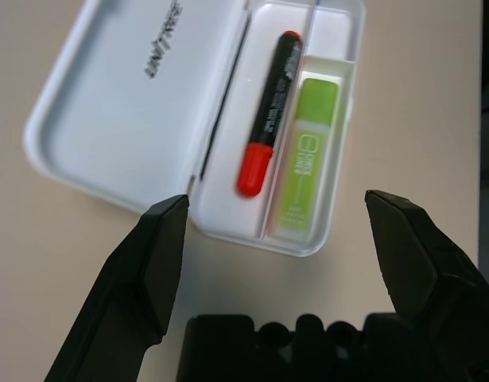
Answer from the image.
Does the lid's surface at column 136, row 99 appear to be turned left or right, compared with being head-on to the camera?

Right

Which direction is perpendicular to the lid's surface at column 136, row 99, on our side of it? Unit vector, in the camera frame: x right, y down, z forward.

[0.83, 0.04, -0.56]

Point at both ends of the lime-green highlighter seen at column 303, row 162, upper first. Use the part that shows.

column 322, row 80 and column 285, row 239

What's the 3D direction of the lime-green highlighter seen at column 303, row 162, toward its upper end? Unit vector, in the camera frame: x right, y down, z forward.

[0.26, -0.93, 0.25]

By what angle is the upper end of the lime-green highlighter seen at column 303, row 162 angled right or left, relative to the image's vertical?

Right by 13°

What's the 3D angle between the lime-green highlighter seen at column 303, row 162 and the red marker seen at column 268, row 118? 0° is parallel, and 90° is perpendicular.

1°

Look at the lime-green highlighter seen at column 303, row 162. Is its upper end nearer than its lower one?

No

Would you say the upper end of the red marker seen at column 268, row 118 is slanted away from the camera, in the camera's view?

Yes

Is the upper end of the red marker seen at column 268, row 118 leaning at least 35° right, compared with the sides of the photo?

No

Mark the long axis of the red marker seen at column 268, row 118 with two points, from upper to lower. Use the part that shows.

column 293, row 31 and column 246, row 197

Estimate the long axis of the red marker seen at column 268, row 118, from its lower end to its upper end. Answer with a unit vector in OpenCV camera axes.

[0.26, -0.93, 0.26]

